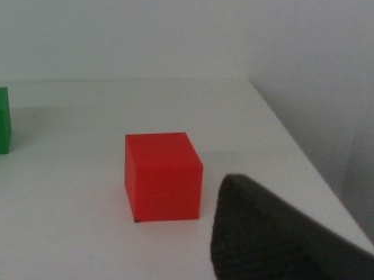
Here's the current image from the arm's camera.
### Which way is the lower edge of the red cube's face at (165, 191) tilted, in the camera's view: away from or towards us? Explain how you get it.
Normal (right, down, forward): x=0.26, y=0.55, z=-0.79
Result: away

